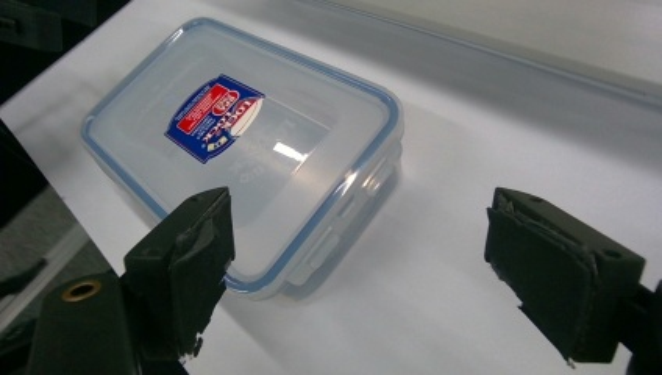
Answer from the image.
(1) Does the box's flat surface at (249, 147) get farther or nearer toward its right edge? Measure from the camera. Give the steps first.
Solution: Normal (right, down, forward): x=-0.26, y=-0.44, z=-0.86
Result: nearer
